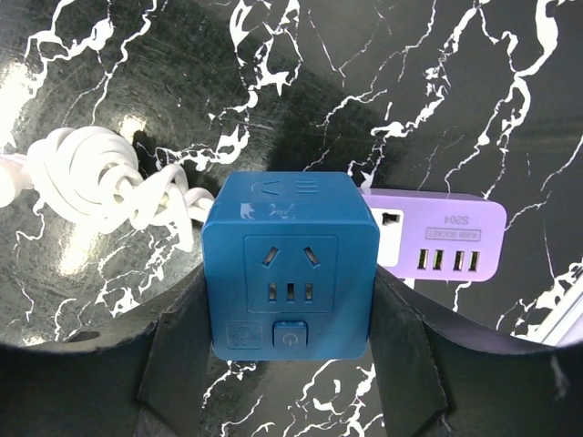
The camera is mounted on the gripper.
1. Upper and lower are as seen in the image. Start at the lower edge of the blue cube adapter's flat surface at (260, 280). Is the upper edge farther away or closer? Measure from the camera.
Closer
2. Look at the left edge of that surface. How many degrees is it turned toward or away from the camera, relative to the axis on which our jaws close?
Toward by 1°
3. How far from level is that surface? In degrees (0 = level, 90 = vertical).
6°
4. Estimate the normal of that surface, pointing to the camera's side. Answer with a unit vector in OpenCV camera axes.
[0.00, 0.30, -0.96]
